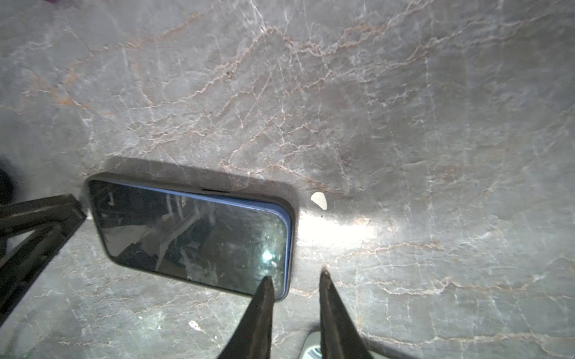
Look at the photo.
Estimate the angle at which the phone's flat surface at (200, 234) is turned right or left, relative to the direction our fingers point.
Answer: Left by 10 degrees.
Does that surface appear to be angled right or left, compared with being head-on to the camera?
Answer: Left.
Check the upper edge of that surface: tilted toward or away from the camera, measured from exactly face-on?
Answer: Toward.
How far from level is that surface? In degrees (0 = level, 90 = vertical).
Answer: 1 degree.
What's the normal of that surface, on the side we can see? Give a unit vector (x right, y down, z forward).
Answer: x=-0.20, y=0.28, z=-0.94
